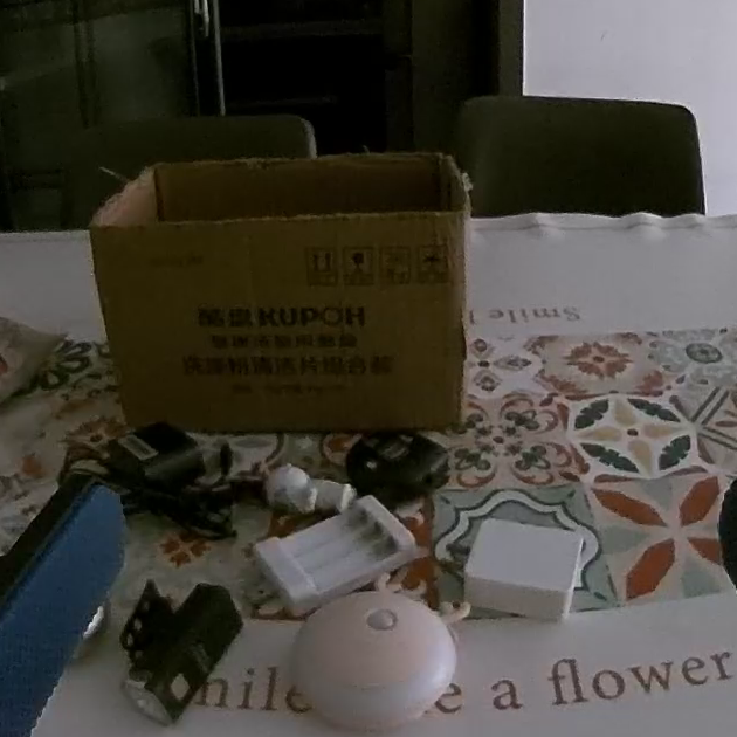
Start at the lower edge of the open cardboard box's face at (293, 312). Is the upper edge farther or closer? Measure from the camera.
closer
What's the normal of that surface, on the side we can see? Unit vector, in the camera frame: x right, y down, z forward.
(-0.02, 0.53, -0.85)
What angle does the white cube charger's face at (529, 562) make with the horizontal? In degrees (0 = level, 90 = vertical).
0 degrees
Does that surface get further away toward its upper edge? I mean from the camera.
yes
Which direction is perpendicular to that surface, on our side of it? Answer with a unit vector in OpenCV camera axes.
(-0.05, -0.85, -0.53)
